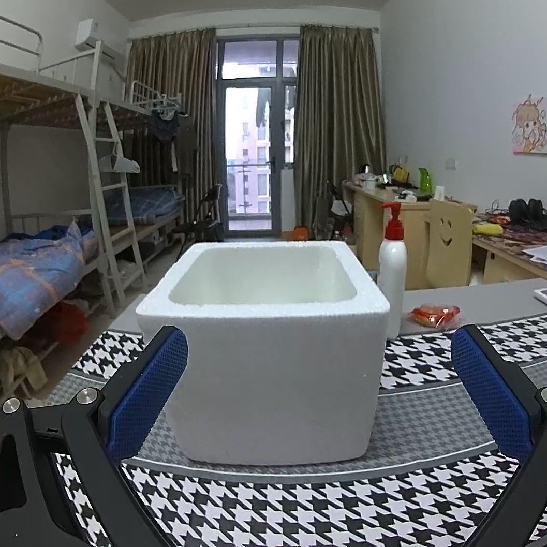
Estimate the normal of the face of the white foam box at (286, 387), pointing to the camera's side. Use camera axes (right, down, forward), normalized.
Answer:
x=0.01, y=0.35, z=-0.94
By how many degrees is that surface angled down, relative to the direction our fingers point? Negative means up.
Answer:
-2
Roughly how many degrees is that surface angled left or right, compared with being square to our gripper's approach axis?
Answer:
8° right.
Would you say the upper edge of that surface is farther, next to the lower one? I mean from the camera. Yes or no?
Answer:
No.
